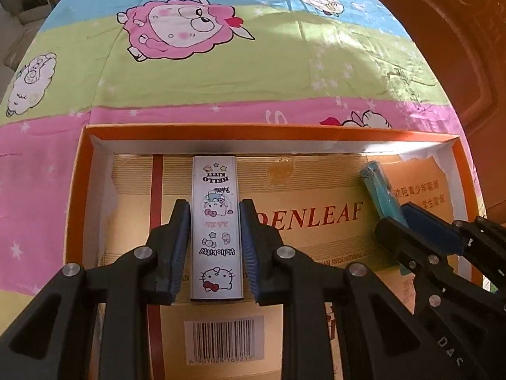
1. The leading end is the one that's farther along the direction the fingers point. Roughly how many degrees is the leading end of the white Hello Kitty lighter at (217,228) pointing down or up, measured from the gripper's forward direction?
42 deg up
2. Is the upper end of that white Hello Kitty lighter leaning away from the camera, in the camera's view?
yes
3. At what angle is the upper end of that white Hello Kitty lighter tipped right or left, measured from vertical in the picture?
2 deg left
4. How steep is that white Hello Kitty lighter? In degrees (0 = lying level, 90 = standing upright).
6 deg
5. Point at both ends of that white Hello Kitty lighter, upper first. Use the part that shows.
(214,155) and (220,300)
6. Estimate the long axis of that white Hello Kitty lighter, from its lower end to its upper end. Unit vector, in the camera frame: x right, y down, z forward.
[-0.10, -0.92, 0.37]
